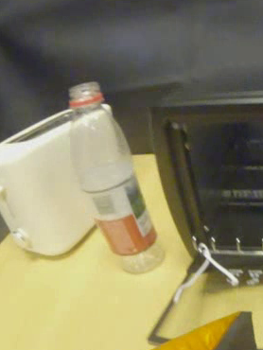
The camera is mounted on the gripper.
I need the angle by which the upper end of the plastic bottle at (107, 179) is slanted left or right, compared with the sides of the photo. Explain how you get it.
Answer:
Ends: upper (84, 83); lower (148, 270)
Result: left by 19 degrees
